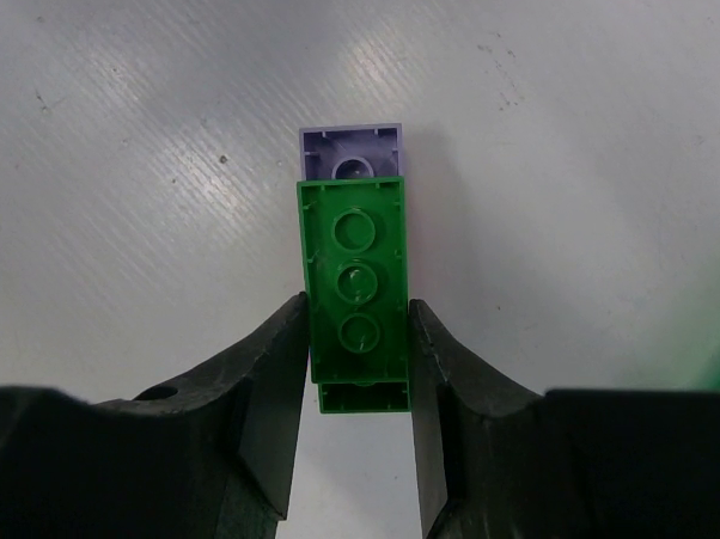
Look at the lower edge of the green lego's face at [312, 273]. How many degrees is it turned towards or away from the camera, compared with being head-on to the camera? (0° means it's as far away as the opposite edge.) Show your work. Normal (right, down, forward): [-0.06, 0.12, -0.99]
Result: 8° away
